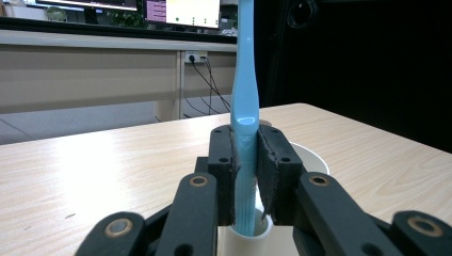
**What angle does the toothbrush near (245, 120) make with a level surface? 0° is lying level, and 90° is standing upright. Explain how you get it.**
Ends: lower (245, 236); upper (245, 0)
Axis, upper to lower (right, down, forward): x=0.01, y=1.00, z=0.09
Up: x=0.09, y=-0.92, z=-0.39
Result: 72°

